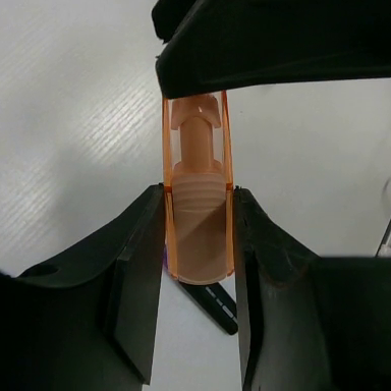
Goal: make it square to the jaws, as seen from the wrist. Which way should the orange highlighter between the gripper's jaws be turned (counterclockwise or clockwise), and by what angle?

0 degrees.

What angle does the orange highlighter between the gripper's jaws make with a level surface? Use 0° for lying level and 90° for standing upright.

29 degrees.

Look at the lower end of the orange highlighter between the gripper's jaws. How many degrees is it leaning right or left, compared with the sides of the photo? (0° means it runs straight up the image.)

1 degree right.

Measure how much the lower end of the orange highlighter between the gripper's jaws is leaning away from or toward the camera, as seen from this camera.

25 degrees away.

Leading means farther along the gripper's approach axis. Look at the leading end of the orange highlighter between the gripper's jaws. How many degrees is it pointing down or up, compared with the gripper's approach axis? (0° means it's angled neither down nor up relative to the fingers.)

58 degrees up.

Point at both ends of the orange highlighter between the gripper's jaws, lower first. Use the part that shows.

(200, 284) and (195, 92)

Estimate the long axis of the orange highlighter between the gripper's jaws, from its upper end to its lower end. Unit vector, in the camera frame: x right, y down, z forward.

[0.03, 0.91, 0.42]

